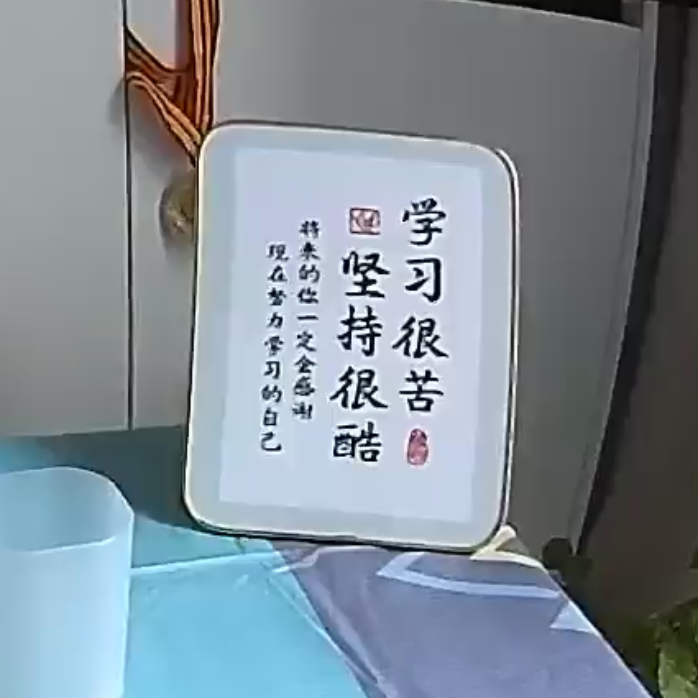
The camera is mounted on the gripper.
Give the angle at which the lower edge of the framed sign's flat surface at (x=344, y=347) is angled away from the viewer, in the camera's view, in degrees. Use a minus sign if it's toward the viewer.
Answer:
-5
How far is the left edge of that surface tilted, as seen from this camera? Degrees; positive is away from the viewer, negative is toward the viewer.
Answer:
-6
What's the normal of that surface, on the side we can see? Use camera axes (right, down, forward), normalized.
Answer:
[0.12, -0.08, -0.99]
